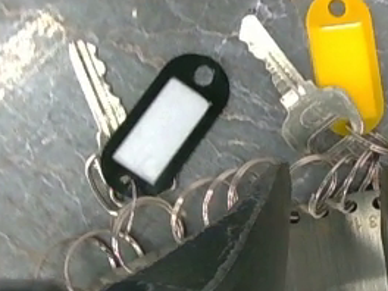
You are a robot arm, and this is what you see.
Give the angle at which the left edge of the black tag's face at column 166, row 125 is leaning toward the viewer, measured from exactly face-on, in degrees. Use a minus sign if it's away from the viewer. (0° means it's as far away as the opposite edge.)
-2
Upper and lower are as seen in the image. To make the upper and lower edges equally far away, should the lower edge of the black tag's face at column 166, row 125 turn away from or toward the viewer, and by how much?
turn it away from the viewer by 3°
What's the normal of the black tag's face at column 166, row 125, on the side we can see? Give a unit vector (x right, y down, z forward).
(0.01, -0.02, -1.00)
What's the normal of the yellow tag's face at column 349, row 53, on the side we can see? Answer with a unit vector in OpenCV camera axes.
(-0.09, 0.03, -1.00)
